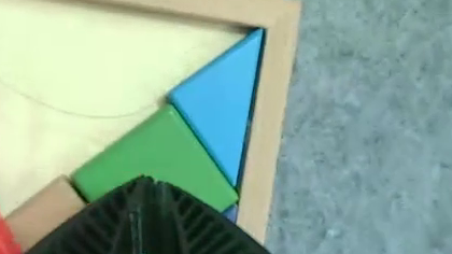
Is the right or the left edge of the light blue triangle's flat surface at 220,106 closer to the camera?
Left.
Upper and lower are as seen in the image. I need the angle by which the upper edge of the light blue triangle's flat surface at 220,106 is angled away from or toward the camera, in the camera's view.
0°.
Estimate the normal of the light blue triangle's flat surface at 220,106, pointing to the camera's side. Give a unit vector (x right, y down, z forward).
(0.28, 0.05, -0.96)
